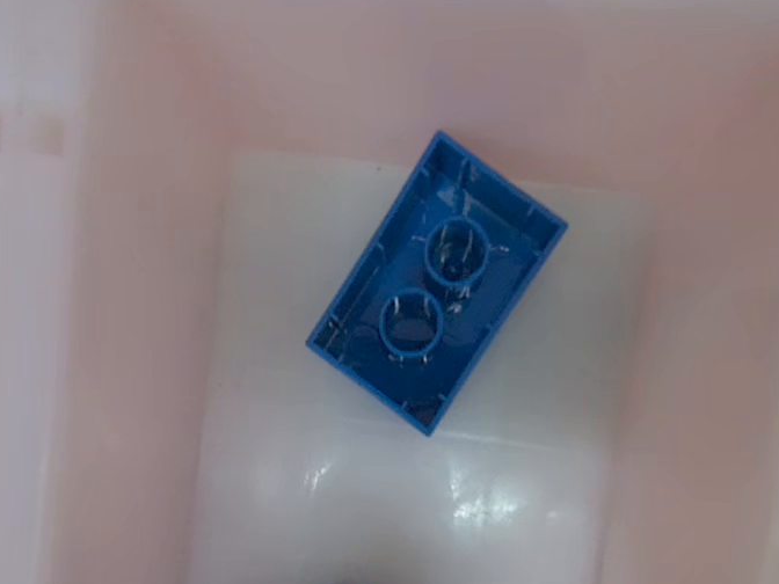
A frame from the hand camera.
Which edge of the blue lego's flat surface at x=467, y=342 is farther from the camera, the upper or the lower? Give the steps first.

Normal (right, down, forward): [-0.05, -0.26, -0.96]
Result: the upper edge

